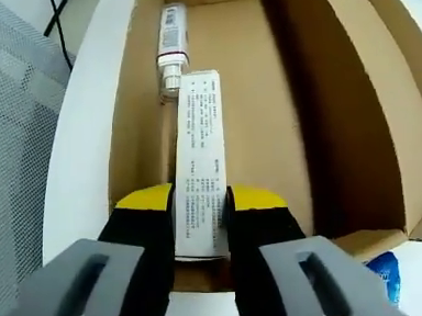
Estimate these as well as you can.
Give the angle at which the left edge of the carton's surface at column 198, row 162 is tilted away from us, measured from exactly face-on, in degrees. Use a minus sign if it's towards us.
5
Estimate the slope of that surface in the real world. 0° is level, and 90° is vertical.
7 deg
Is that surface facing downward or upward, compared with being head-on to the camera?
Upward
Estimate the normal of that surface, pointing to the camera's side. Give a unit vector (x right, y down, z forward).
x=-0.03, y=-0.33, z=-0.94
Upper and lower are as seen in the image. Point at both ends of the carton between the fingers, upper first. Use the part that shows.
column 200, row 70 and column 200, row 261
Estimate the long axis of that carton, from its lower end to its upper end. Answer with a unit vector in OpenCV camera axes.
x=-0.02, y=-0.94, z=0.33
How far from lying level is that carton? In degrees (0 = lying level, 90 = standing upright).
6 deg
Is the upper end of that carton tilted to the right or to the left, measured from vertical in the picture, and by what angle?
0 deg
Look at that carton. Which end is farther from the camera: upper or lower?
The upper end
